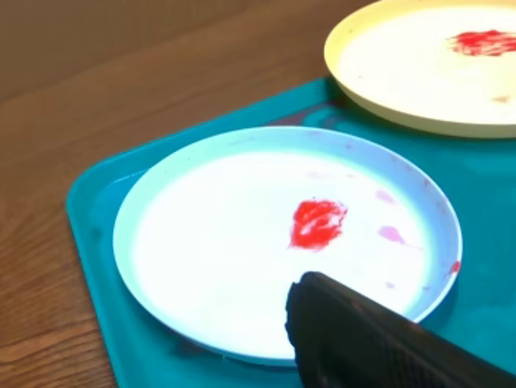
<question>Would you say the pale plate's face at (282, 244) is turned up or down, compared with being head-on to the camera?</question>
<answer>up</answer>
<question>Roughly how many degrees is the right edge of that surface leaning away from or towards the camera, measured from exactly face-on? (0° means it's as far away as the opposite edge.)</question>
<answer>towards by 4°</answer>
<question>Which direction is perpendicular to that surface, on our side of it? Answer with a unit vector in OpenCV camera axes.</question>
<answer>[-0.09, -0.74, -0.67]</answer>
